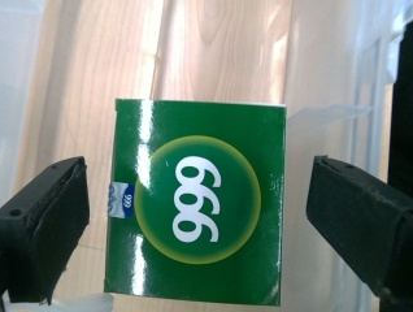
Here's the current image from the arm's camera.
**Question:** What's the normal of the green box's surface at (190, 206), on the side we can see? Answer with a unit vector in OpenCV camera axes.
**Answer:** x=0.04, y=-0.07, z=-1.00

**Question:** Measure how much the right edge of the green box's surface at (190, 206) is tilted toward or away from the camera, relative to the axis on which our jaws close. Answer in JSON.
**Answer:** {"direction": "toward", "degrees": 5}

